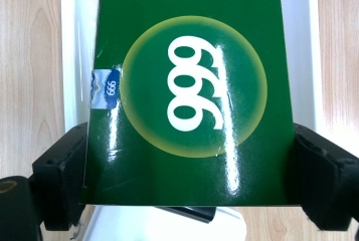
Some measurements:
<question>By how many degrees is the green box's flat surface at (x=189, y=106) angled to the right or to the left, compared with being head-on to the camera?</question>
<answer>right by 6°</answer>
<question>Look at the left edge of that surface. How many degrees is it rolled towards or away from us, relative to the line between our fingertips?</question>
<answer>0°</answer>
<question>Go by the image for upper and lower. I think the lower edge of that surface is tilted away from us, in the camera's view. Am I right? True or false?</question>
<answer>false</answer>
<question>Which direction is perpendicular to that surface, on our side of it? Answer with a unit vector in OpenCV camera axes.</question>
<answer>x=0.05, y=-0.13, z=-0.99</answer>
